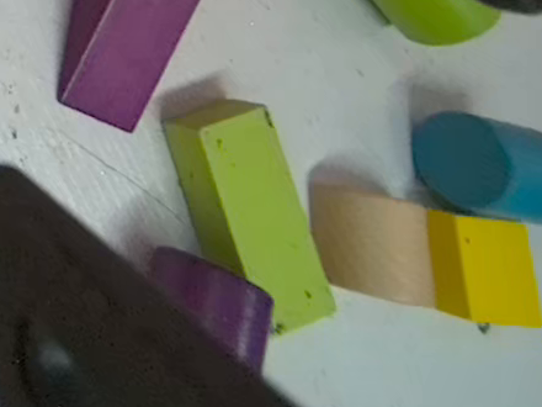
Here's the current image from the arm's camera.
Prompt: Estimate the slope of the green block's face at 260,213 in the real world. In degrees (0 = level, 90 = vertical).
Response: 1°

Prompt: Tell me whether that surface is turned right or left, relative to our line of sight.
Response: right

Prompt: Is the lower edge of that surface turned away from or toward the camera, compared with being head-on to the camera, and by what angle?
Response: 10° away

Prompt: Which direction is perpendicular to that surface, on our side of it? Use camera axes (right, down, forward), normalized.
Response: [0.74, 0.11, -0.67]

